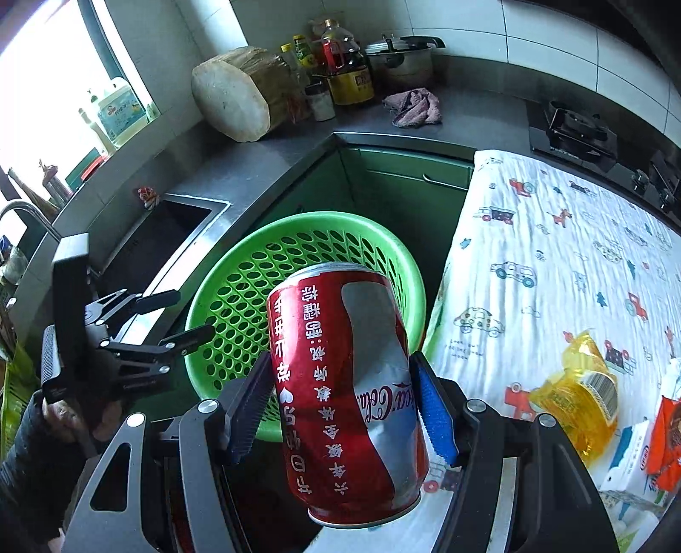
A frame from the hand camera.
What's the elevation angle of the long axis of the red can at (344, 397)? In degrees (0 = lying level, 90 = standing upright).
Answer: 14°
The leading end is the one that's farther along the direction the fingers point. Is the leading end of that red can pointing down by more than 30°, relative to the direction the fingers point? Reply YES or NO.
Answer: NO
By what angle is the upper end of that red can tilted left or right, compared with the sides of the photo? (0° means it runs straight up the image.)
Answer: 11° left
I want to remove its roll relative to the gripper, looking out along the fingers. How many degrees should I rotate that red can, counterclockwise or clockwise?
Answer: turn it 13° clockwise
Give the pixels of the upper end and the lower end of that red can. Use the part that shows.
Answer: (321, 264) and (369, 526)
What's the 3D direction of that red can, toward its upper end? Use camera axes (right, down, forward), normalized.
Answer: x=-0.18, y=-0.89, z=0.43
